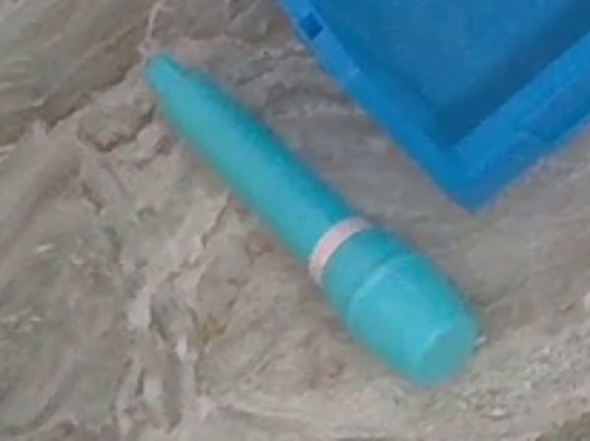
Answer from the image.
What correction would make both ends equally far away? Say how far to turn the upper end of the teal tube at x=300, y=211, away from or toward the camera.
turn it 39 deg toward the camera
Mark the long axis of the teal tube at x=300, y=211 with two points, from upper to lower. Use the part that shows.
x=152, y=62 and x=458, y=369
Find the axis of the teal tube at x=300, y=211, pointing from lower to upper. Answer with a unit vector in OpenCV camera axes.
(-0.56, -0.56, 0.60)
